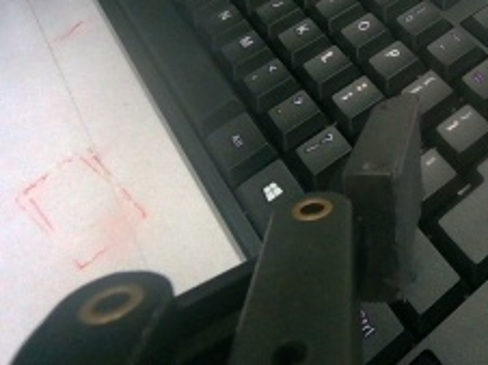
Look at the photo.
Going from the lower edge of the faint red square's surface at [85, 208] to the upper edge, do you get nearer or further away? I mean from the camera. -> Further away
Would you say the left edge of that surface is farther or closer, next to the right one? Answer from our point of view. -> Farther
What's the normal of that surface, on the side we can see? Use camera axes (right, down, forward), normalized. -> [-0.38, -0.45, -0.81]
